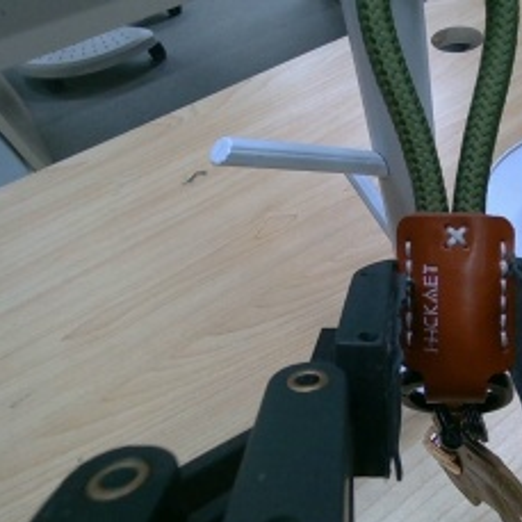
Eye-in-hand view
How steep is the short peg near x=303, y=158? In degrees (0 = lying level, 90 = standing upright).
34 degrees
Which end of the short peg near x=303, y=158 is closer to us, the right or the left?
Left
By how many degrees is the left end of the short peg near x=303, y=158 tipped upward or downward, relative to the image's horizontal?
4 degrees up
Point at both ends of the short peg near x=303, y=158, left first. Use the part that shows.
x=210, y=151 and x=389, y=164
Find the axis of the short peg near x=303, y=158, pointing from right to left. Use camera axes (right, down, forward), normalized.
[-0.85, 0.09, -0.52]
